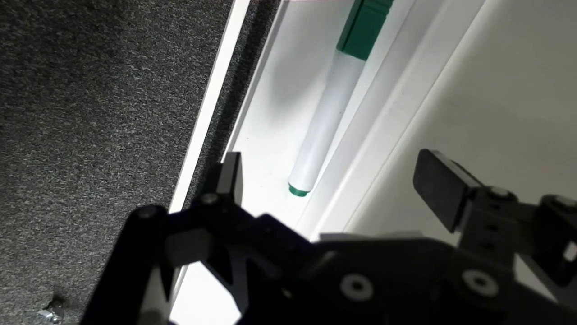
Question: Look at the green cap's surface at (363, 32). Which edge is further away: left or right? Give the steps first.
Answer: Normal (right, down, forward): x=0.08, y=0.47, z=-0.88
Result: right

